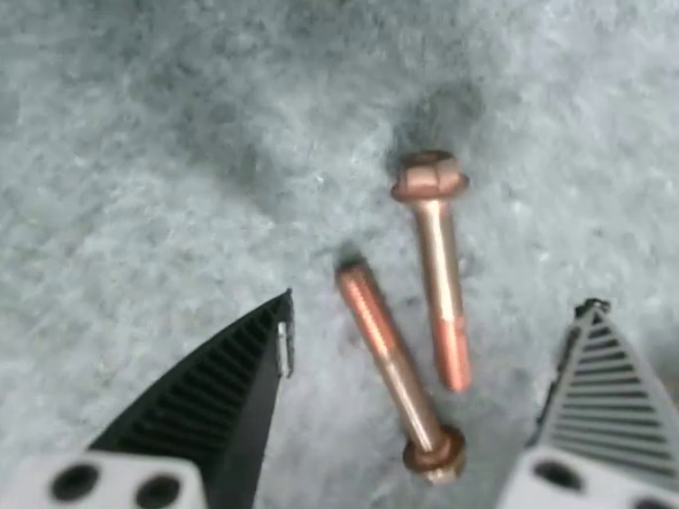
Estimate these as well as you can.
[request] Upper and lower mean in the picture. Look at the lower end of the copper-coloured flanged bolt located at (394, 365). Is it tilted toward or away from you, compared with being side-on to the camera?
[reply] Away
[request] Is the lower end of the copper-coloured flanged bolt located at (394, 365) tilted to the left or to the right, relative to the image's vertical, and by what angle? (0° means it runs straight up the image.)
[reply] Right by 25°
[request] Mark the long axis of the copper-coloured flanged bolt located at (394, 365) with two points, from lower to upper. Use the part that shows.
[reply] (449, 481) and (347, 263)
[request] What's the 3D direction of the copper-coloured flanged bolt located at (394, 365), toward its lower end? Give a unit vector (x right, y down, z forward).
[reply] (0.40, 0.86, 0.32)
